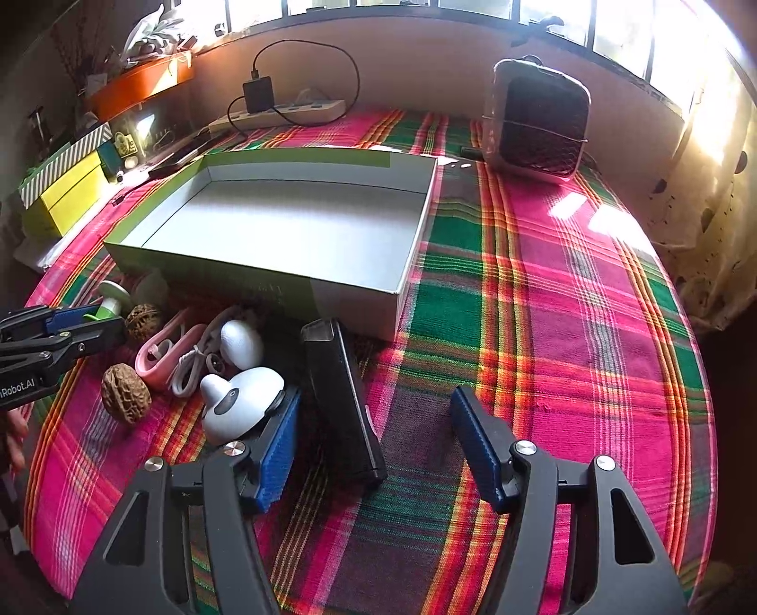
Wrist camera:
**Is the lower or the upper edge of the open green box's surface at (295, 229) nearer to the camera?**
Lower.

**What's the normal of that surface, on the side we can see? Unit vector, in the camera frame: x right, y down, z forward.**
(0.00, -0.61, -0.80)

